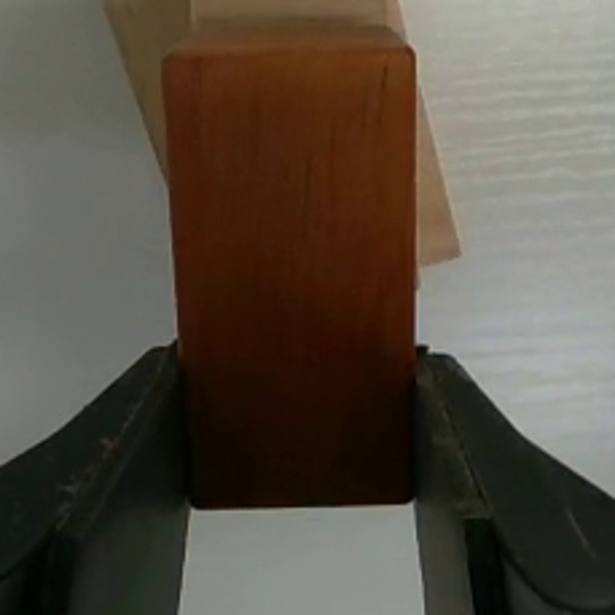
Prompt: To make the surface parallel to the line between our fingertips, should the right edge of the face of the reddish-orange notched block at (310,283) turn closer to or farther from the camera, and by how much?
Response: turn it closer to the camera by 2 degrees

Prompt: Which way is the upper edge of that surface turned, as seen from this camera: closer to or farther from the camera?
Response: closer

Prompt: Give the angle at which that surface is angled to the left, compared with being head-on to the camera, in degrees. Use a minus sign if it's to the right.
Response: -1

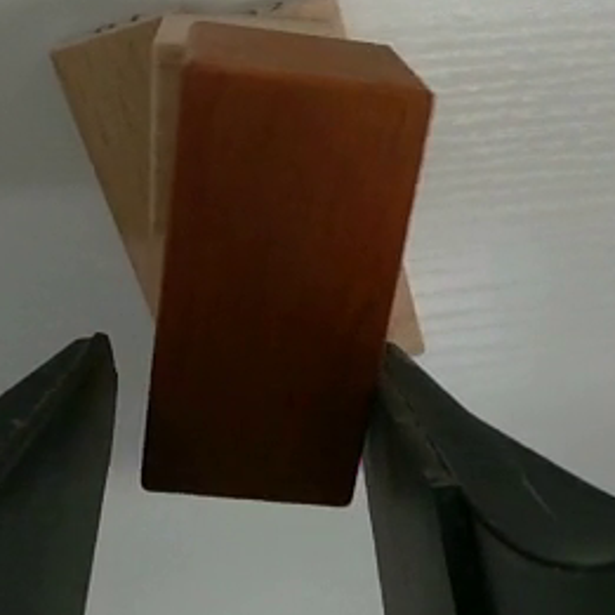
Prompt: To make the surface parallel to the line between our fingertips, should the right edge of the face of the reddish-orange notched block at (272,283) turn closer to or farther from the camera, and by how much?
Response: turn it closer to the camera by 2 degrees

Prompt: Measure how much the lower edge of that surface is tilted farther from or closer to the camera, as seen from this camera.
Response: farther by 24 degrees

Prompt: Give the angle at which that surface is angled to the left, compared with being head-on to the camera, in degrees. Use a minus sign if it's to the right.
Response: -2

